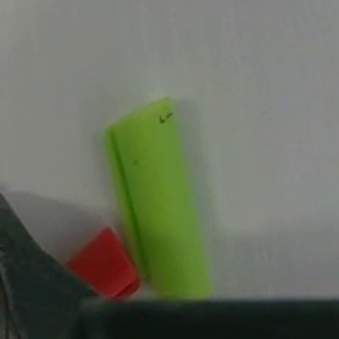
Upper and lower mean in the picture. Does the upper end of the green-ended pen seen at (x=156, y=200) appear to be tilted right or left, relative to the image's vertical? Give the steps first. Ends: upper (x=134, y=105); lower (x=177, y=300)
Result: Left
